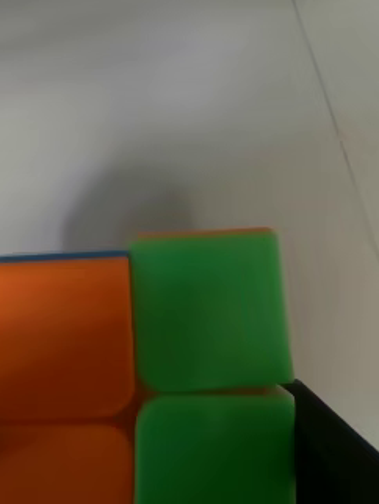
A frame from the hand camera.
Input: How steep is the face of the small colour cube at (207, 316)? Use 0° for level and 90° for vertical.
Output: 6 deg.
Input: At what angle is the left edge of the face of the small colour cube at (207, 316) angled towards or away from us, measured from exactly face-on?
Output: Towards by 7 deg.
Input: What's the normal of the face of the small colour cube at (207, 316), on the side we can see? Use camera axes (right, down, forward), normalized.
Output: x=0.10, y=-0.08, z=-0.99
